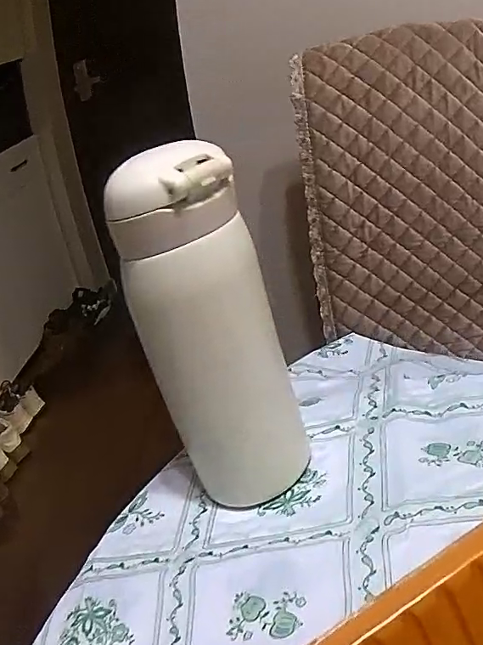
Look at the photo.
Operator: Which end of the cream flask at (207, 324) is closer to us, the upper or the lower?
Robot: The upper end
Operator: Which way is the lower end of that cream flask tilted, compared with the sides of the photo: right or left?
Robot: Right
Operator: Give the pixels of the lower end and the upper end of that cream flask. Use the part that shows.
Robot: (264, 503) and (169, 142)
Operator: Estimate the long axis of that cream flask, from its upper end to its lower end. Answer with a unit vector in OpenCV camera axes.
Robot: [0.25, 0.88, 0.40]
